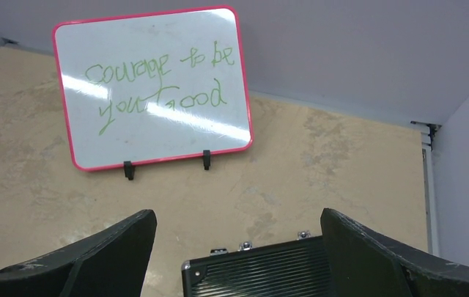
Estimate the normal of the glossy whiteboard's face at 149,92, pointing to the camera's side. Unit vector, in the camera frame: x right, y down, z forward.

(0.05, -0.06, -1.00)

